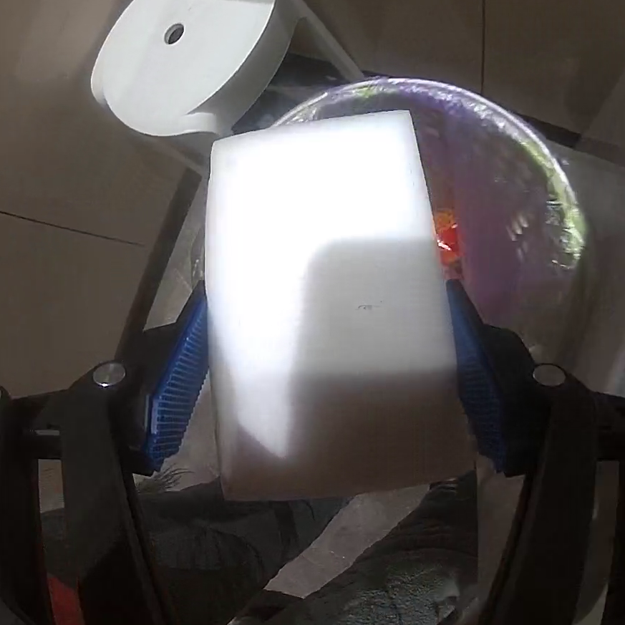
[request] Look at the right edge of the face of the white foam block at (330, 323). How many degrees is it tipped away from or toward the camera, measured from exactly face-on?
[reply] Toward by 5 degrees.
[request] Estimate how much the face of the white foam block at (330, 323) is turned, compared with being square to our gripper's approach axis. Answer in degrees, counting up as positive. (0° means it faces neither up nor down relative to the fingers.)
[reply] 41
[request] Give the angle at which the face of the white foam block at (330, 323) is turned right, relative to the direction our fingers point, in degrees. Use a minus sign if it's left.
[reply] -8
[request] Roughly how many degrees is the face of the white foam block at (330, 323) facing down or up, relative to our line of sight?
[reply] Up by 7 degrees.
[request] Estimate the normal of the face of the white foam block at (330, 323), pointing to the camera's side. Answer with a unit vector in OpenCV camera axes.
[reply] x=-0.13, y=-0.15, z=-0.98
